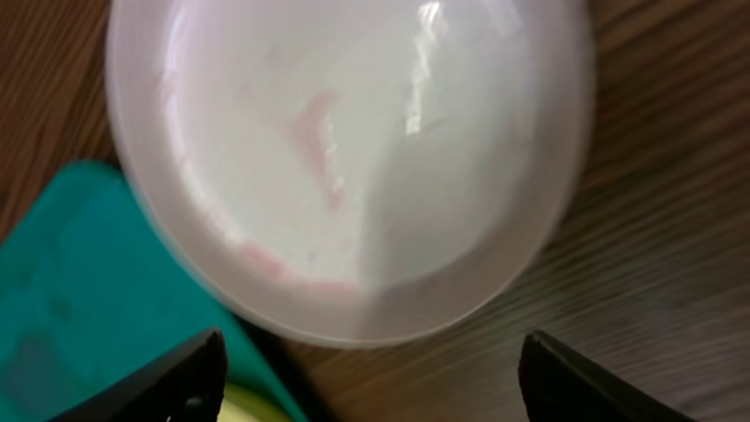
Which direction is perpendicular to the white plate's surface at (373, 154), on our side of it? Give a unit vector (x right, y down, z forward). [-0.24, 0.32, -0.91]
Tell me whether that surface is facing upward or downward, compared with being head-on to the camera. down
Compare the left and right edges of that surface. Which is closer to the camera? right
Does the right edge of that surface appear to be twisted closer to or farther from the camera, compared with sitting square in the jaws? closer
